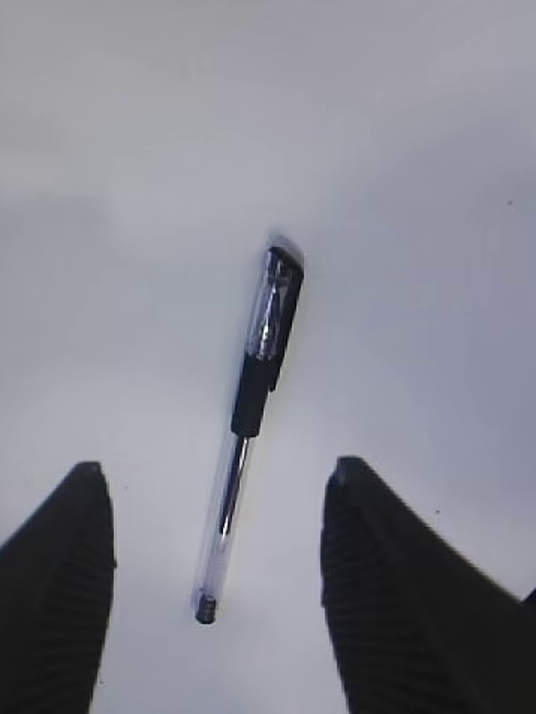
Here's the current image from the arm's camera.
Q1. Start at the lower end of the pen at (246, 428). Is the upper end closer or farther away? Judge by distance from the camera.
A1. closer

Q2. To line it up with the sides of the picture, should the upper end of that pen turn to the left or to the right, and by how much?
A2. turn it left by 13 degrees

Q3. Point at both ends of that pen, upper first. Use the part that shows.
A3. (288, 247) and (201, 623)

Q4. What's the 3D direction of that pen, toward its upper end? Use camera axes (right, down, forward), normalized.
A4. [0.21, -0.89, -0.41]

